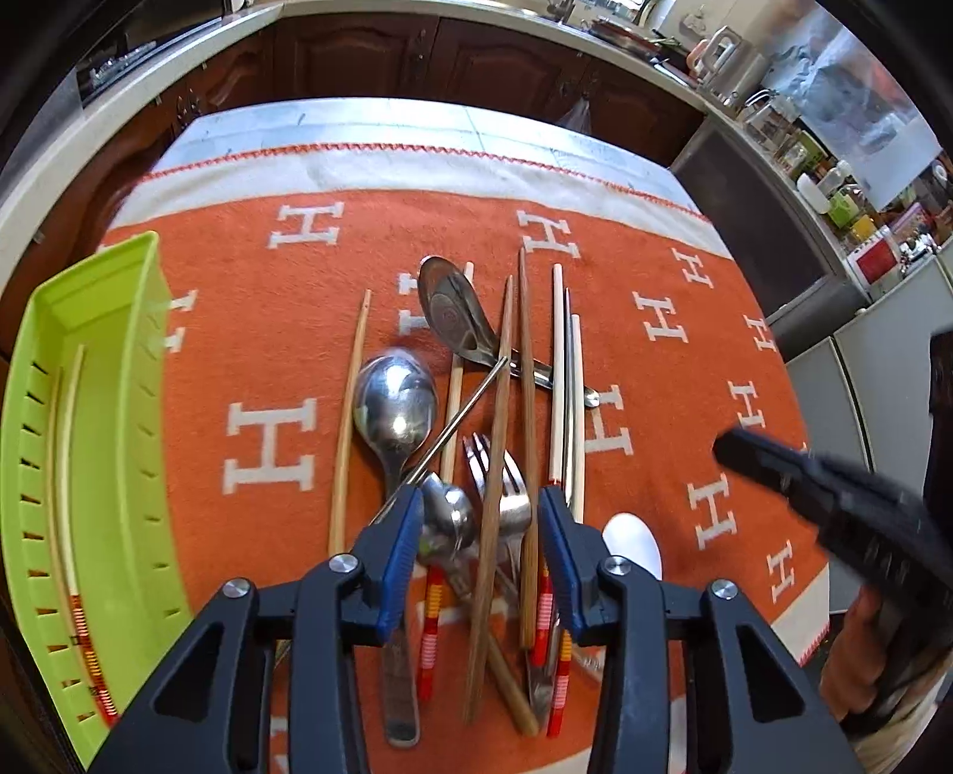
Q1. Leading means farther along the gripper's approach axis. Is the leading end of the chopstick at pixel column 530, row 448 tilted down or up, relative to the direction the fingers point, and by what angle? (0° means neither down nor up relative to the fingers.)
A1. 49 degrees up.

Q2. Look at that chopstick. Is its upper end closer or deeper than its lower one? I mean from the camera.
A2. Deeper.

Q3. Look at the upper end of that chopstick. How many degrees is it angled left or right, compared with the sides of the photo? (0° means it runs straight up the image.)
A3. 1 degree left.

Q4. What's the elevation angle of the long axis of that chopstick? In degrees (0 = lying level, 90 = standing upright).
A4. 3 degrees.

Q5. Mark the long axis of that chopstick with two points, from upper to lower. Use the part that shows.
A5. column 520, row 247 and column 527, row 649

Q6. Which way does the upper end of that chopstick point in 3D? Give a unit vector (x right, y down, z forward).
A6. [0.04, -0.87, 0.48]

